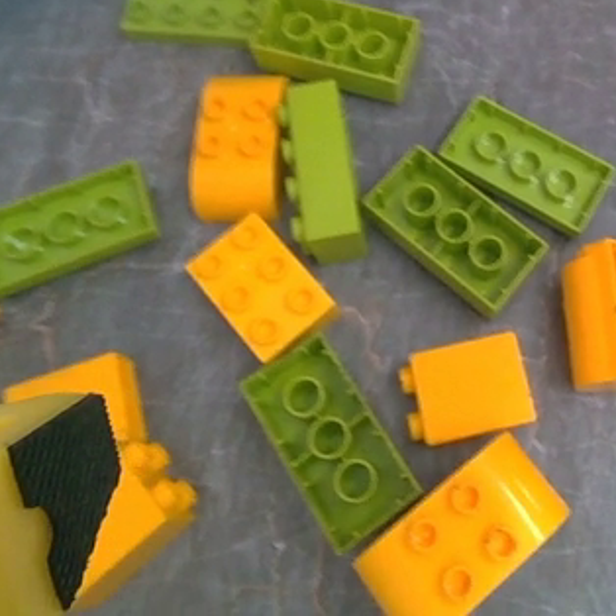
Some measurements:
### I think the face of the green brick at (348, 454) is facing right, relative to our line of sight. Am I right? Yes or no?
no

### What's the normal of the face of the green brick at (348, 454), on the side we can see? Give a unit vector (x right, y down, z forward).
(-0.27, -0.26, -0.93)

